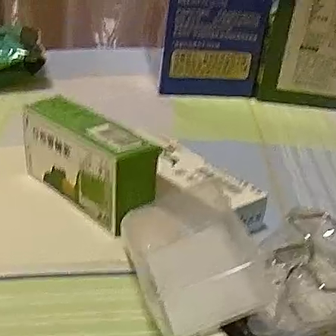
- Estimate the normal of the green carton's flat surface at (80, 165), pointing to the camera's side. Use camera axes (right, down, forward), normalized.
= x=-0.77, y=0.26, z=-0.58
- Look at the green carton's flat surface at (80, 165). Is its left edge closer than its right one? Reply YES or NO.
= NO
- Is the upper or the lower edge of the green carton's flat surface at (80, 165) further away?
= The lower edge
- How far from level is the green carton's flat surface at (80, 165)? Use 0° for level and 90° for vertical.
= 90°
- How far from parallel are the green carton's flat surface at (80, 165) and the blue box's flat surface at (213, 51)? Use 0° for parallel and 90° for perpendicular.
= 57°
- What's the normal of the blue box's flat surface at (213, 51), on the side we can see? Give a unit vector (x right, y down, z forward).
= x=0.12, y=0.46, z=-0.88
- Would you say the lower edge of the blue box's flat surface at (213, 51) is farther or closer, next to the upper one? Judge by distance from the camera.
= Farther
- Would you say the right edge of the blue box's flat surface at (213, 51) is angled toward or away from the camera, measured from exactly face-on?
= Away from the camera
